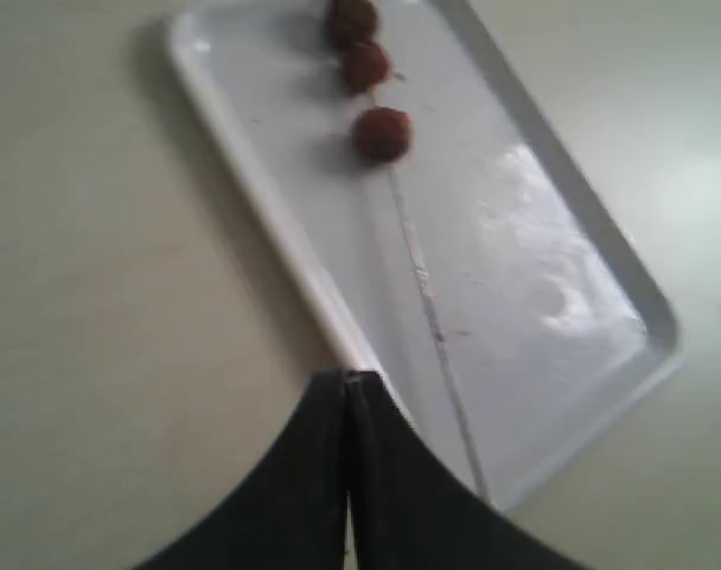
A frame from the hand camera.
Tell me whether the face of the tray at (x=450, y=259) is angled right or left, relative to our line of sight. right
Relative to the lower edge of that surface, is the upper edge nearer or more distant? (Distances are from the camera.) more distant
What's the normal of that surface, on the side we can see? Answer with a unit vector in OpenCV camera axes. [0.38, -0.31, -0.87]
